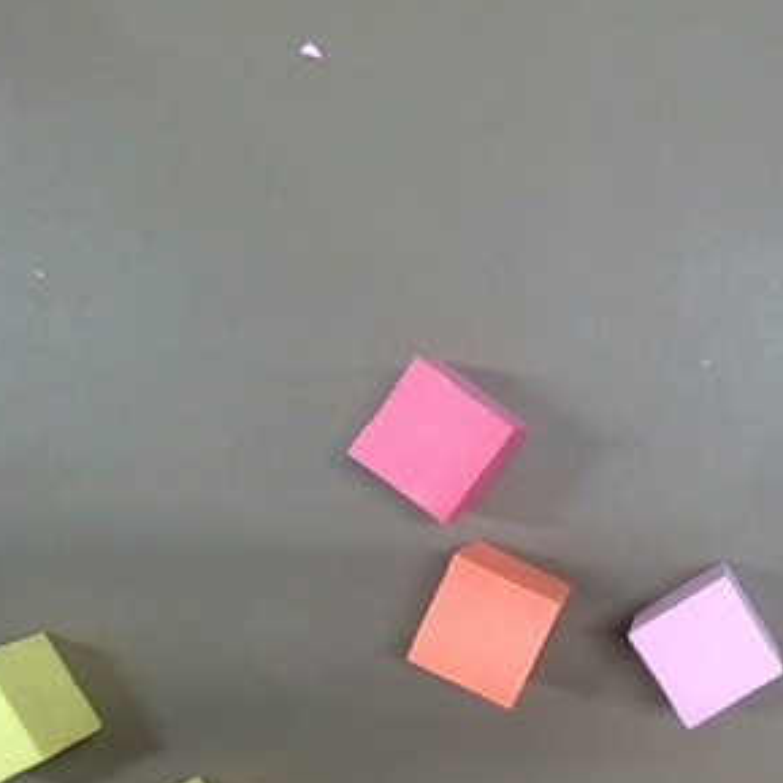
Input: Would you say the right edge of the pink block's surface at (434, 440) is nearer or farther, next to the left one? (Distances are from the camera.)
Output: Nearer
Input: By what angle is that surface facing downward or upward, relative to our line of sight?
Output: Down by 2 degrees
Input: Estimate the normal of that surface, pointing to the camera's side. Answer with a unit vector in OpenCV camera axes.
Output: (-0.28, -0.01, -0.96)
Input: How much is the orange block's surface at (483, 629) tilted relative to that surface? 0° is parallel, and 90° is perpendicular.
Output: 2 degrees
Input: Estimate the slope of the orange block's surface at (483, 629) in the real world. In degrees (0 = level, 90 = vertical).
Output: 1 degree
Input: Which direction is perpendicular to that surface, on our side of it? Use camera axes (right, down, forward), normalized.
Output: (-0.25, -0.02, -0.97)
